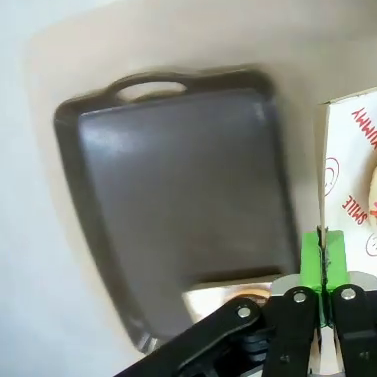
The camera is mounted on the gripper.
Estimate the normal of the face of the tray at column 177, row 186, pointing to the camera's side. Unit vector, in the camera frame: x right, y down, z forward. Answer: (-0.34, 0.35, -0.87)
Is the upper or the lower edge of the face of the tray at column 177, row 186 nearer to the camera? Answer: upper
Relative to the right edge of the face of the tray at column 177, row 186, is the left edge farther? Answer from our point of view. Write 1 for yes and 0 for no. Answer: 1
